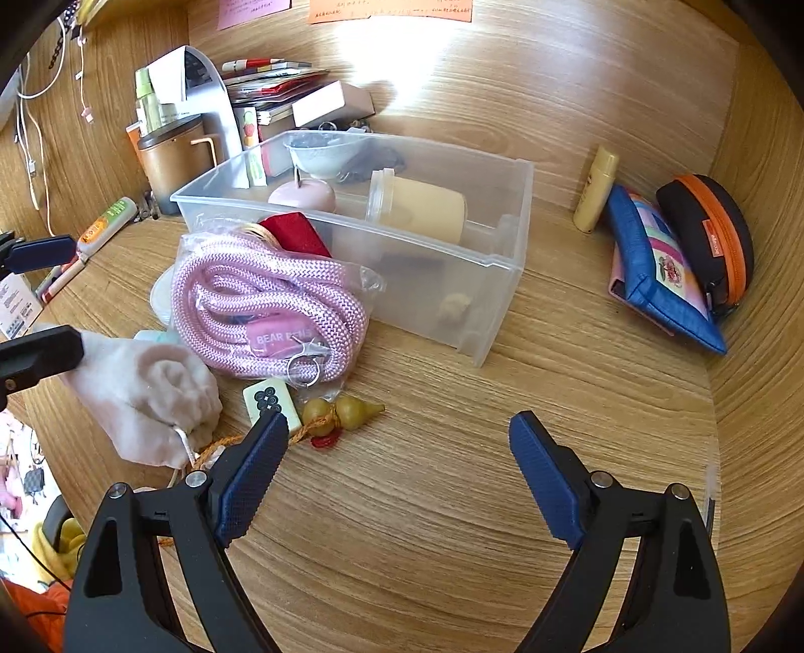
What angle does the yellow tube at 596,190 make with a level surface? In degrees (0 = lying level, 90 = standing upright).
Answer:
88°
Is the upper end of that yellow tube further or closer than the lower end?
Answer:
Closer
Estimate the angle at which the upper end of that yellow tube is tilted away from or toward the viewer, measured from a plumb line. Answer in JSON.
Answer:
{"direction": "toward", "degrees": 2}
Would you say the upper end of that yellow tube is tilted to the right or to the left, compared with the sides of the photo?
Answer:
Right
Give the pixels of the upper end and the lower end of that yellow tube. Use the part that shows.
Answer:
610,150 and 579,230
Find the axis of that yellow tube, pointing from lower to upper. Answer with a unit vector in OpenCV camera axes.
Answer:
[0.03, -0.61, -0.79]
